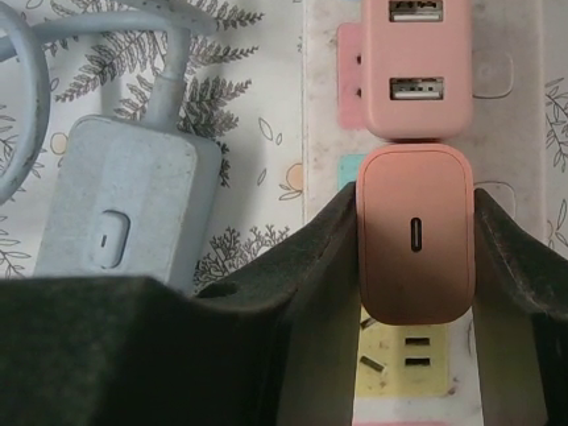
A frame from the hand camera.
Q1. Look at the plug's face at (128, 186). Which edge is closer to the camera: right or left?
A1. the right edge

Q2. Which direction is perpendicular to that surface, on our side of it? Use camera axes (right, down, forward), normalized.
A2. x=-0.23, y=0.15, z=-0.96

